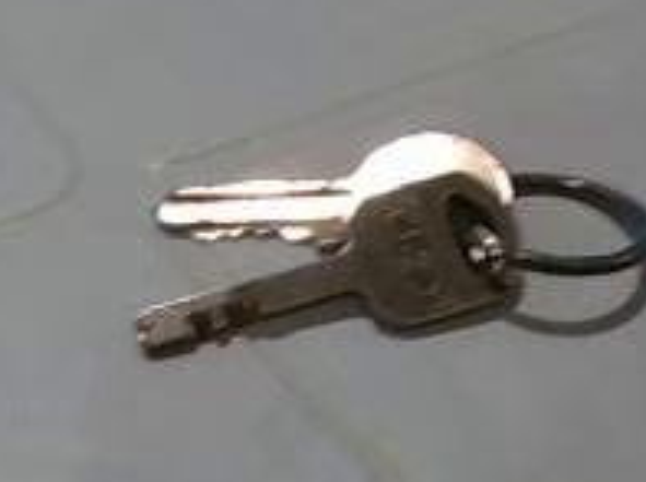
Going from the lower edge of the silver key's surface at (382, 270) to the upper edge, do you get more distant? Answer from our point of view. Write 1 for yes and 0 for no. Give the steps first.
Normal (right, down, forward): x=0.02, y=-0.53, z=-0.85
Result: 1
